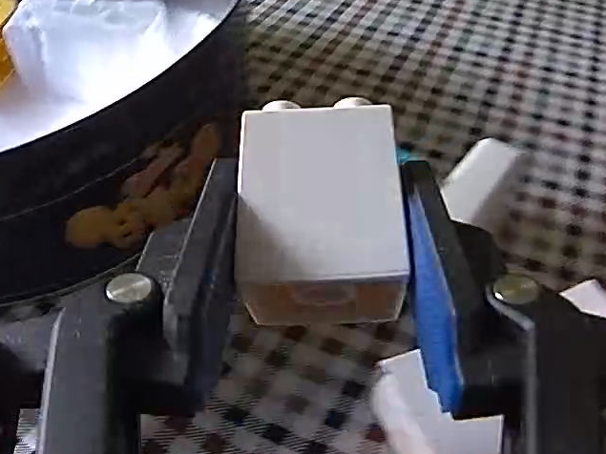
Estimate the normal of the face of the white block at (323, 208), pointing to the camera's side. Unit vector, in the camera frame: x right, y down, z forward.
x=-0.05, y=-0.40, z=-0.92
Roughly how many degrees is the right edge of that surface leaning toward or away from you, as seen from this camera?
Toward by 2°.
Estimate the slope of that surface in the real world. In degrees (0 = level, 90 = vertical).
18°.
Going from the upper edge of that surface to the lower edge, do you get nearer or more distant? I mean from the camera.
Nearer.
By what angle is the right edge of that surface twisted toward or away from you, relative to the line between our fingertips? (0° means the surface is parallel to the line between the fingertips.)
Toward by 2°.
